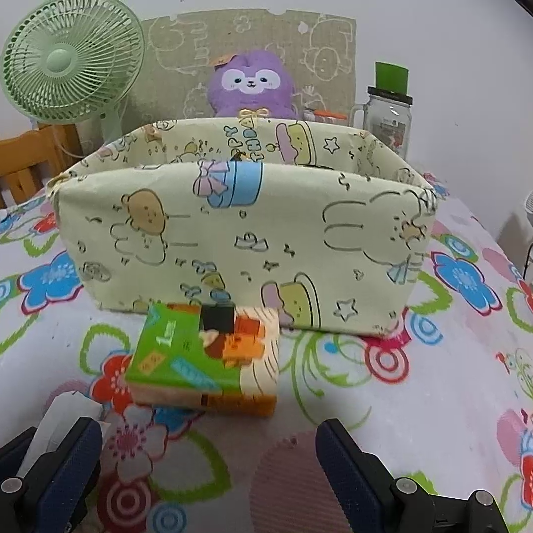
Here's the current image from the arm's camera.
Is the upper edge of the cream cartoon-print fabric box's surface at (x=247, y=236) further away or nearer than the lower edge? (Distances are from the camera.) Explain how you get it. Normal (right, down, forward): [-0.05, 0.61, -0.79]
Result: nearer
